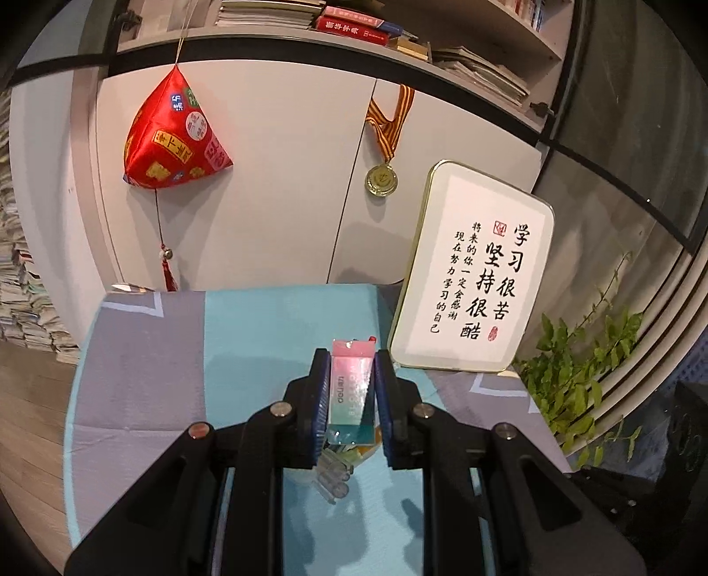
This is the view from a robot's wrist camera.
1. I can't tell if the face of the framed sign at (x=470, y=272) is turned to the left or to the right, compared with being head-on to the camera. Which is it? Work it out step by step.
Normal (right, down, forward): [0.09, 0.26, -0.96]
Result: to the right
